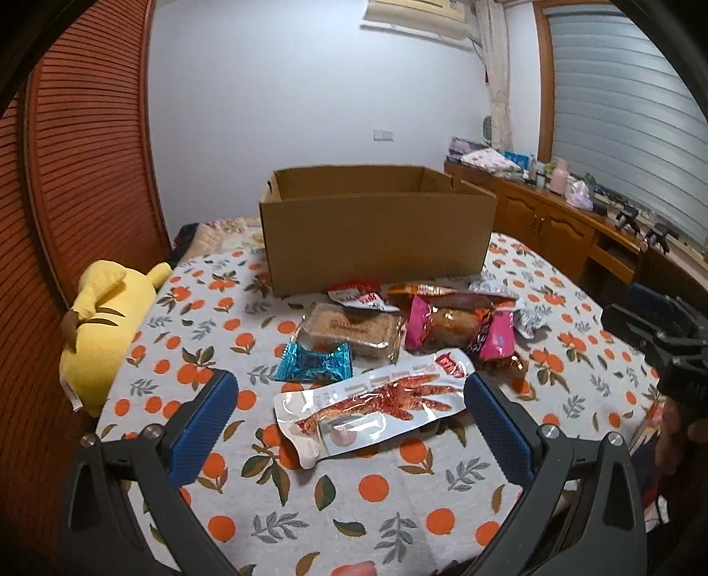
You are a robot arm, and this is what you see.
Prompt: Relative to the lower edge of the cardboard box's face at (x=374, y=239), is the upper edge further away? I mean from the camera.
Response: No.

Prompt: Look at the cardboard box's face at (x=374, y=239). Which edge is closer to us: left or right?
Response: Left.

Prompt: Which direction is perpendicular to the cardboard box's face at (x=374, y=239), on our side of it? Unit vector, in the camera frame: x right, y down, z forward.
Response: x=0.22, y=0.58, z=-0.78

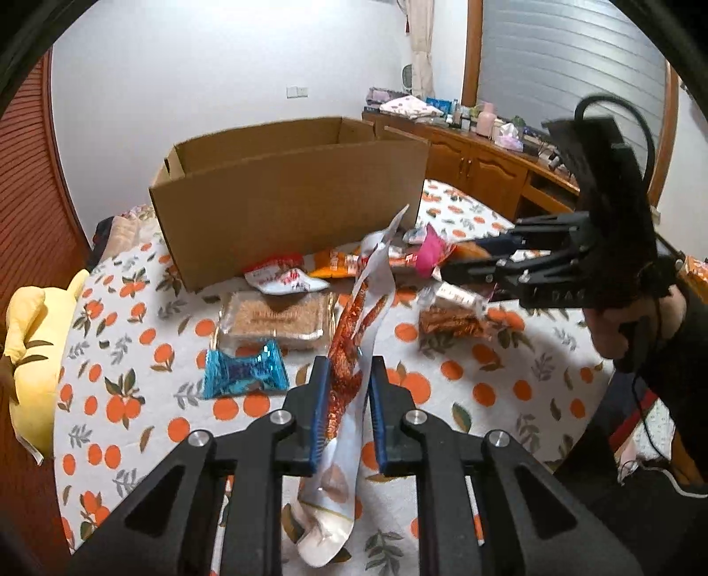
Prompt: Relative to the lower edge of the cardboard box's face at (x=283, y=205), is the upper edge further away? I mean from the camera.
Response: No.

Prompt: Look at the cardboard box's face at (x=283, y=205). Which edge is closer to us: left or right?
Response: Left.

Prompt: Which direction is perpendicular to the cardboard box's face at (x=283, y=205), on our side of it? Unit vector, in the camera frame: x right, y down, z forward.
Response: x=0.49, y=0.64, z=-0.59

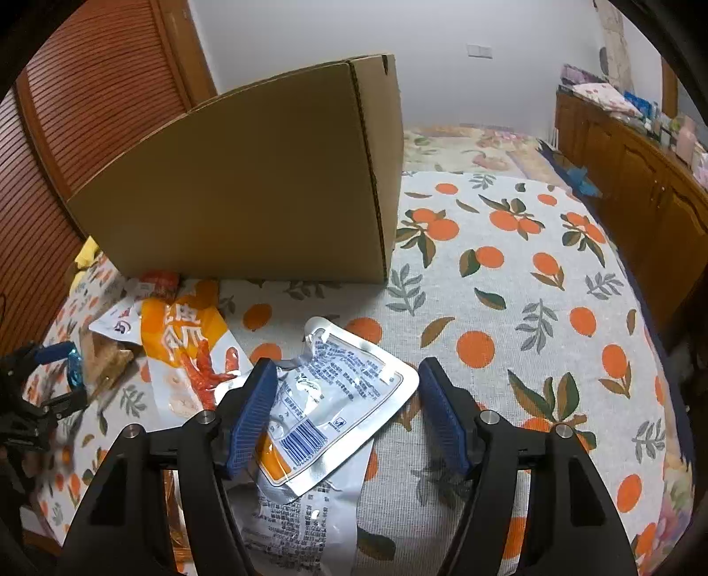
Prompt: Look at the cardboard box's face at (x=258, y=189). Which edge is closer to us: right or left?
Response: Right.

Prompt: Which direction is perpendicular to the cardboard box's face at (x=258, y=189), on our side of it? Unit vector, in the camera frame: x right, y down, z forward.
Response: x=-0.18, y=0.79, z=-0.59

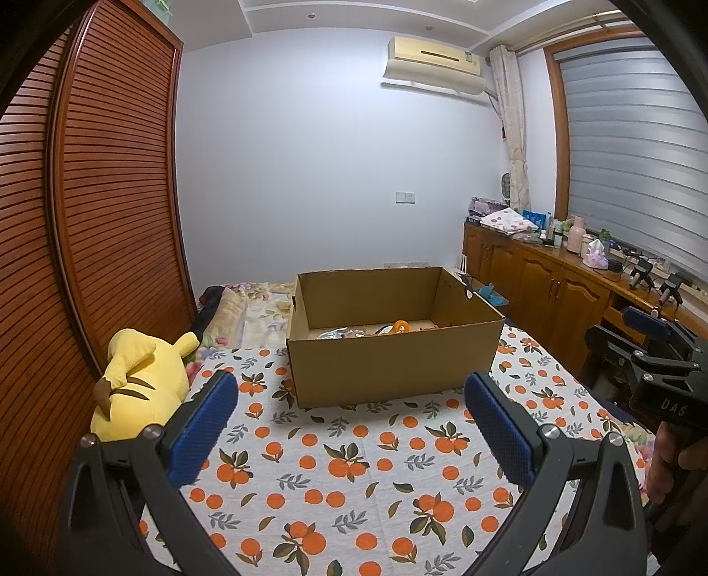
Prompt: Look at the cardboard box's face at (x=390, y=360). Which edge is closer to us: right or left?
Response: Left.

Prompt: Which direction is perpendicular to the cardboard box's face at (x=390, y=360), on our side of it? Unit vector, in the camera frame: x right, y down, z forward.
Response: x=0.14, y=0.43, z=-0.89

